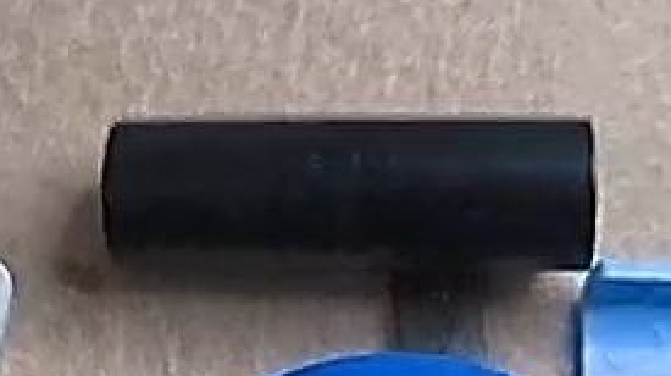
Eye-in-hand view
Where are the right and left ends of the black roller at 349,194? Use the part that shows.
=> 597,199 and 100,190
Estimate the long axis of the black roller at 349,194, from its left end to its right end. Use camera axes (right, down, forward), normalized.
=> [1.00, 0.02, -0.04]
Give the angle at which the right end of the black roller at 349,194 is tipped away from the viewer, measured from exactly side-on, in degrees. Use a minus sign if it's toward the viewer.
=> -2
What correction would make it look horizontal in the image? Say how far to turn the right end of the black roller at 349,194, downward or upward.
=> turn it 1 deg up
